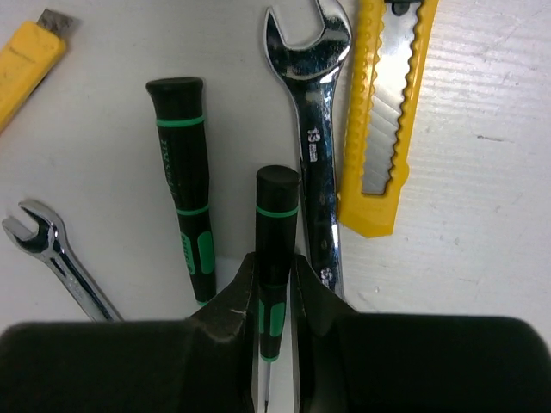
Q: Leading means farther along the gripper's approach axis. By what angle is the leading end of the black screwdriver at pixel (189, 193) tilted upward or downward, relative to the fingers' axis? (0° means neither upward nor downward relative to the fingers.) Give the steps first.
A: Ends: upper (173, 78); lower (206, 303)
Axis, lower to upper (right, down, forward): [-0.03, -0.90, -0.44]
Fingers: [0.00, -0.74, 0.67]
Result: Up by 68°
